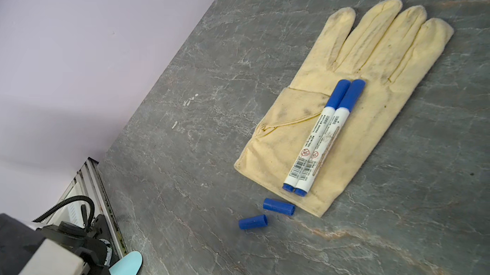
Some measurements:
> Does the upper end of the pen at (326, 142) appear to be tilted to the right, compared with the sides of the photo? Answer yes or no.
Yes.
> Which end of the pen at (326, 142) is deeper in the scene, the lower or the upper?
Upper.
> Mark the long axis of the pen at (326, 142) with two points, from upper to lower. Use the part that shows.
(360, 79) and (298, 194)
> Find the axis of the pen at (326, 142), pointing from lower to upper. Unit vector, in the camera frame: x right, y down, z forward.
(0.43, -0.85, 0.30)
